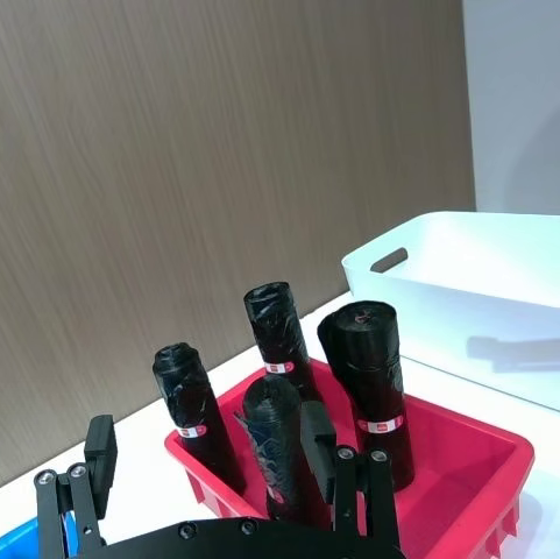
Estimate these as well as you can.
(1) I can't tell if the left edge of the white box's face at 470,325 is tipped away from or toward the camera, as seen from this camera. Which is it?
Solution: Away from the camera
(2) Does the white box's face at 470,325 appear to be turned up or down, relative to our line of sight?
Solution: Down
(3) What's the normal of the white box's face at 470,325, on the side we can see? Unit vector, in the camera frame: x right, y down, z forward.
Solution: (-0.71, 0.51, -0.48)
